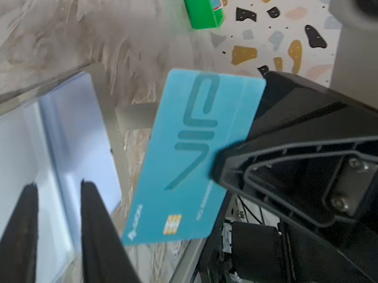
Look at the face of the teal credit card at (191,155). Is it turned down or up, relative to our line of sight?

Down

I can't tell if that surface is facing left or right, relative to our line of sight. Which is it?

Right

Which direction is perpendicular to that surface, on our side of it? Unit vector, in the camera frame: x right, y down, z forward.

(0.54, 0.54, -0.65)

